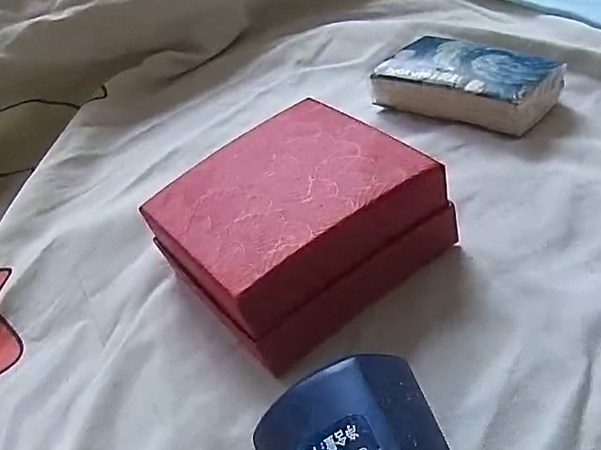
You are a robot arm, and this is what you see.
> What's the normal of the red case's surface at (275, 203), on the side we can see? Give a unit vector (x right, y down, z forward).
[-0.28, -0.70, -0.65]
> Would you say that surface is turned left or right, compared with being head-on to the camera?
left
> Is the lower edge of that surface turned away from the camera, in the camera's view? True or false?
false
